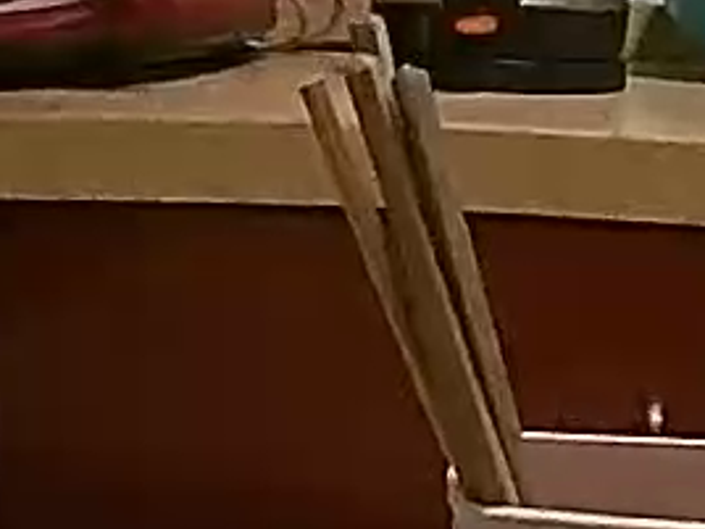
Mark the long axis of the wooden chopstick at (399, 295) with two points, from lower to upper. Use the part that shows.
(489, 510) and (311, 79)
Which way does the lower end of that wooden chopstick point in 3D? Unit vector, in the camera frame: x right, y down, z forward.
(0.38, 0.90, 0.23)
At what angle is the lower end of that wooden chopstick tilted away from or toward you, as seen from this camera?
15° away
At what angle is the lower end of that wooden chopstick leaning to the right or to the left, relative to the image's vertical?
22° right
